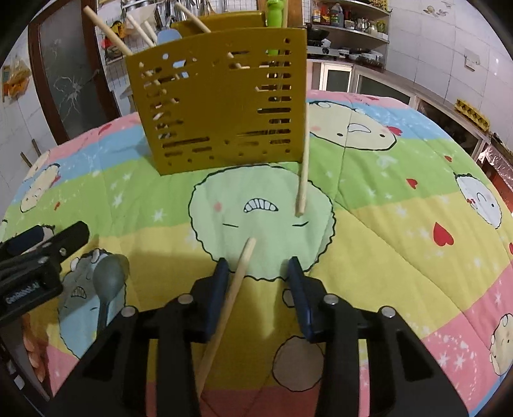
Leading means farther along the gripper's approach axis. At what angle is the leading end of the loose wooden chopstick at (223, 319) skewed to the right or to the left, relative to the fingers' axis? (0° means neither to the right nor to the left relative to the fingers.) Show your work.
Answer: Ends: upper (252, 237); lower (193, 398)
Axis, lower to upper (right, down, forward): (0.29, -0.75, 0.60)
Fingers: (0.00, -0.25, 0.97)
Result: 20 deg right
